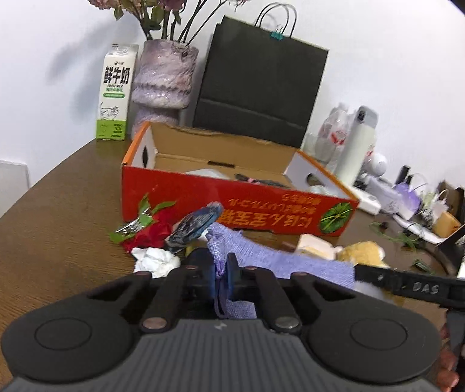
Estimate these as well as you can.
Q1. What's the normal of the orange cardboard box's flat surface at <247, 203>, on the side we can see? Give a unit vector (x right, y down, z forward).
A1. x=0.20, y=0.55, z=-0.81

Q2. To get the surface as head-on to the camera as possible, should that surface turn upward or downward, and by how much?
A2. turn it up by 37 degrees

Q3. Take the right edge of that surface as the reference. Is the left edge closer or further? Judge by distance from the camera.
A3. closer

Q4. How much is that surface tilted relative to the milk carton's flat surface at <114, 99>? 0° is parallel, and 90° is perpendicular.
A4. 7 degrees

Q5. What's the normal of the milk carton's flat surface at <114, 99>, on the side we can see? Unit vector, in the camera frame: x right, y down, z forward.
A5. x=0.31, y=0.50, z=-0.81

